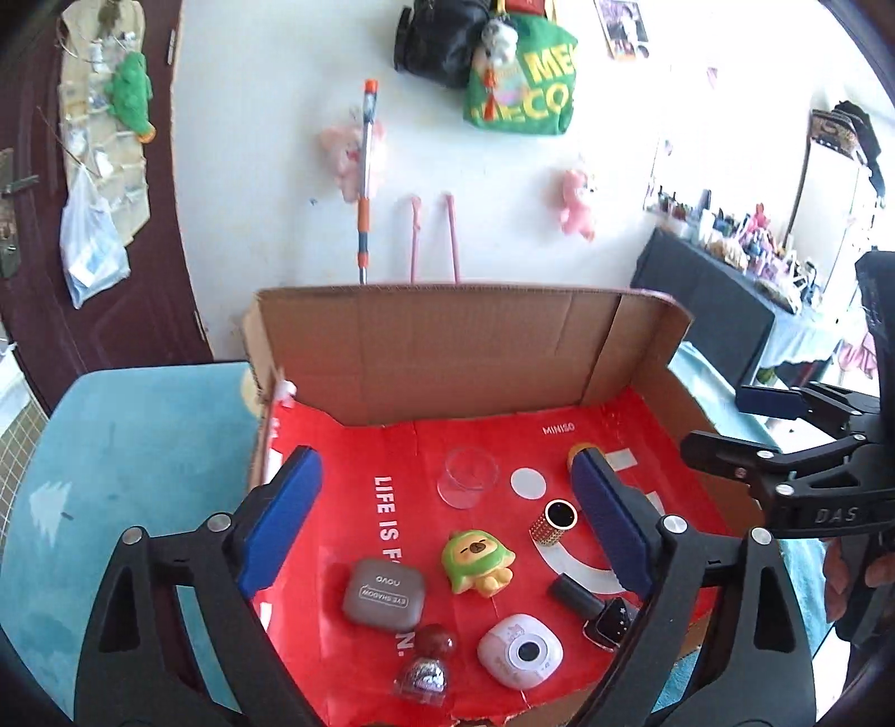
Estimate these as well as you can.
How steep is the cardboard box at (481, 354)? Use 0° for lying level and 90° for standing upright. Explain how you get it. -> Ends: right (718, 354); left (243, 354)
Axis, left to right (right, down, forward): [0.98, -0.01, 0.20]
Up: [0.10, -0.79, -0.61]
Result: 1 degree.
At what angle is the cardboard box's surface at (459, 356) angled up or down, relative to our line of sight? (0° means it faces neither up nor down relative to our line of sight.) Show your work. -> Normal (right, down, forward): [0.19, 0.63, -0.76]
Result: Down by 39 degrees.
